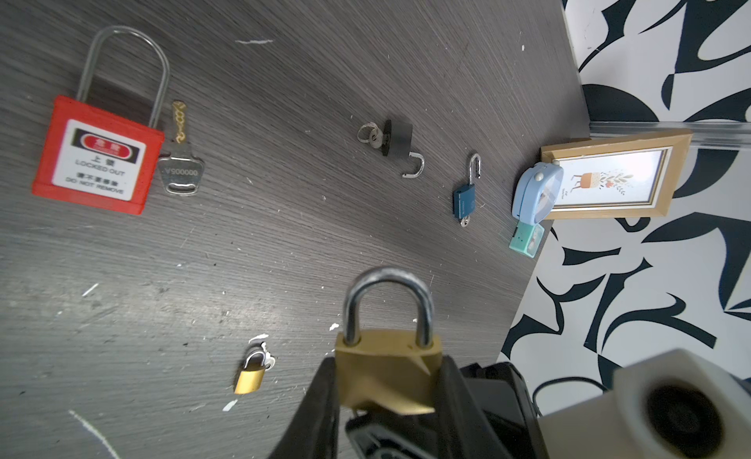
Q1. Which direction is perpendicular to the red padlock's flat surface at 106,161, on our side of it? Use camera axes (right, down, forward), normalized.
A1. (0.60, 0.29, -0.75)

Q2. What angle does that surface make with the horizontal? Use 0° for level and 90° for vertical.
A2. 1°.

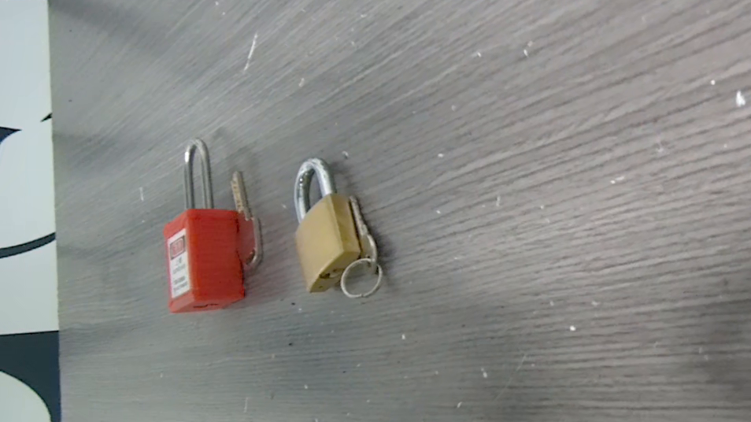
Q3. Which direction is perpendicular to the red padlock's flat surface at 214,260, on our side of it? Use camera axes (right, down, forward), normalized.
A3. (0.34, -0.23, -0.91)

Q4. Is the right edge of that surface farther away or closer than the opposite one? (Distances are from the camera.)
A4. Farther away.

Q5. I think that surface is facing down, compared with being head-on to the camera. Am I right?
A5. No.

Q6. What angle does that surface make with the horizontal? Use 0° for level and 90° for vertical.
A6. 83°.

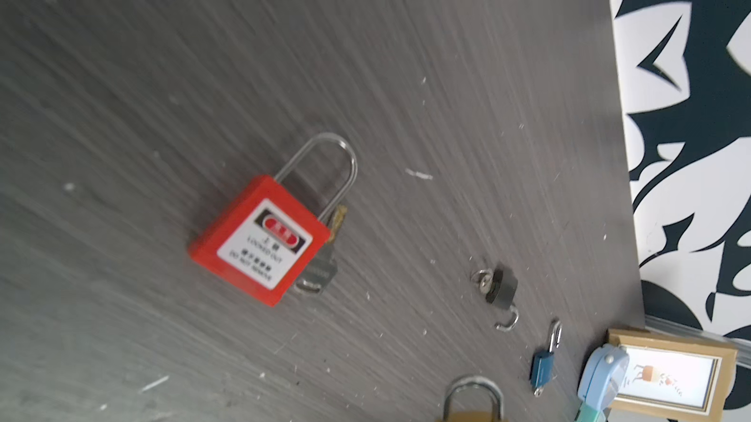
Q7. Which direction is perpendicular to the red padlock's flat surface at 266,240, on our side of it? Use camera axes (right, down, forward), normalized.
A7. (0.49, 0.07, -0.87)

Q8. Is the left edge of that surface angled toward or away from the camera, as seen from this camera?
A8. Toward the camera.

